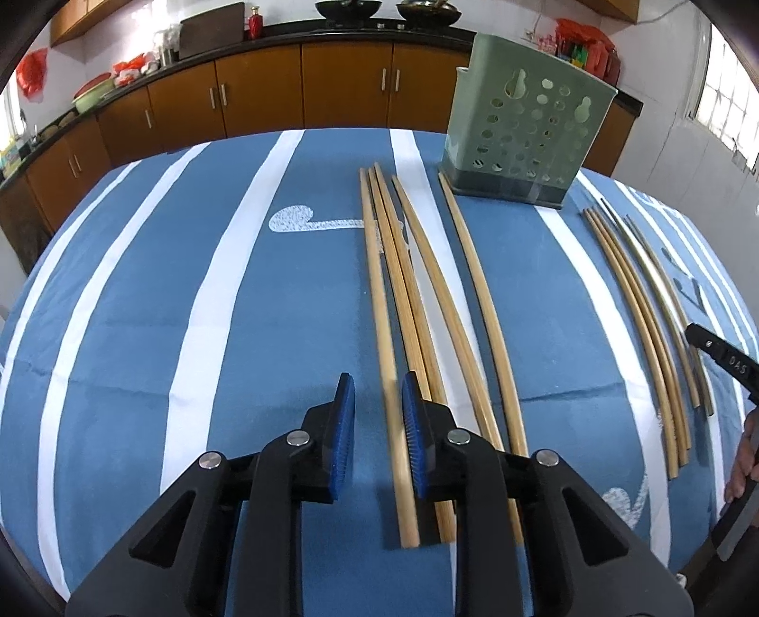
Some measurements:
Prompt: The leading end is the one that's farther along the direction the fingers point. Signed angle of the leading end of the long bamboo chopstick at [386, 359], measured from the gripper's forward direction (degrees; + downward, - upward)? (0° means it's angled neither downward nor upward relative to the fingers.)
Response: -40

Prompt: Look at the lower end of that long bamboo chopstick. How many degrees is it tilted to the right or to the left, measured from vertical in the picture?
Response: right by 7°

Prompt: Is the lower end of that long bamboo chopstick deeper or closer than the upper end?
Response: closer

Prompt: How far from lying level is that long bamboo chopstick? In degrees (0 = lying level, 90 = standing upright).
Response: 0°

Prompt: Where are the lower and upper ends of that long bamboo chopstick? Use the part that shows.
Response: [411, 547] and [361, 169]

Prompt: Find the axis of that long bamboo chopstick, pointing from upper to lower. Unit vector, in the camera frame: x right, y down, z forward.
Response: [0.11, 0.82, -0.57]

